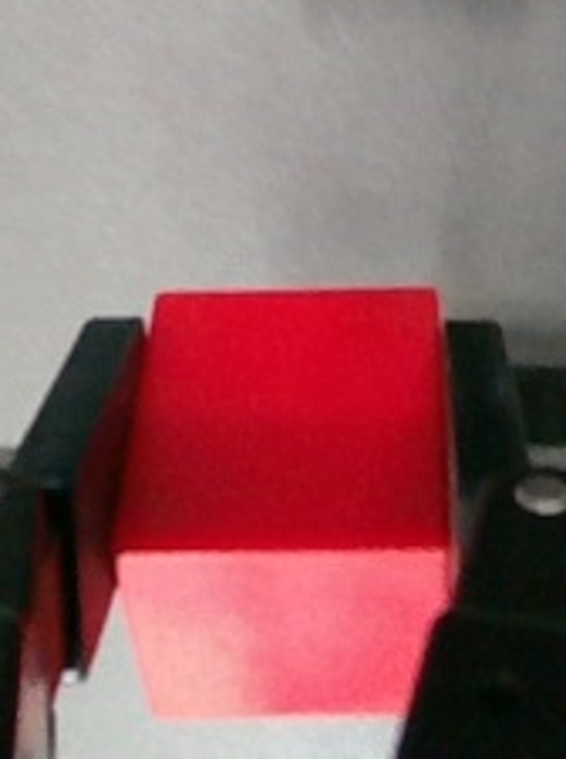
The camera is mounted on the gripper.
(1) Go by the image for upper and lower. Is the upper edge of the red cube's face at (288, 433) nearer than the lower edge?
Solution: no
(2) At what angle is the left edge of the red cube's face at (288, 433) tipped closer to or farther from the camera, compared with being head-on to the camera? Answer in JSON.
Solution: {"direction": "farther", "degrees": 3}
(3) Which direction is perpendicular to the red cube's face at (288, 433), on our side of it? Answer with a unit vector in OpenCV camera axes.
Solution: [-0.05, -0.65, -0.76]
